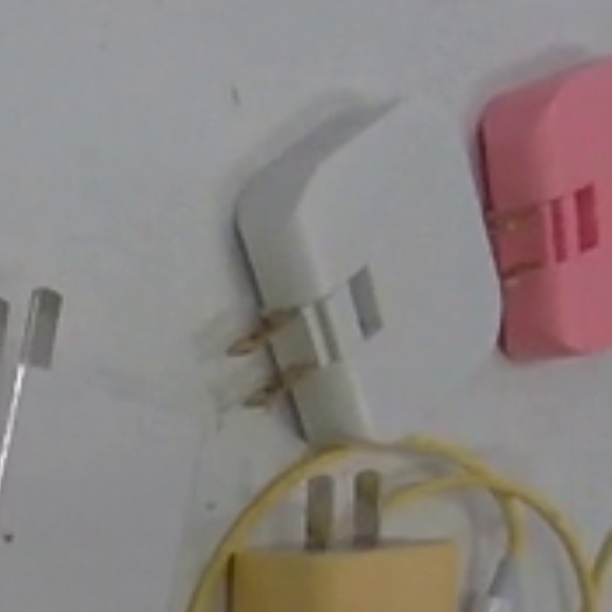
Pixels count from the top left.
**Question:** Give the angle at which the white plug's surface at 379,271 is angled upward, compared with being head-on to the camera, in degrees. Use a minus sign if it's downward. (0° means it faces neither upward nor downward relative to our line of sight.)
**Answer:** 7

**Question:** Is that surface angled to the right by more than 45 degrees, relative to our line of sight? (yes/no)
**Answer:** yes

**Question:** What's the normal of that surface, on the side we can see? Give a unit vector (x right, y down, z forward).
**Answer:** x=0.80, y=-0.06, z=-0.60

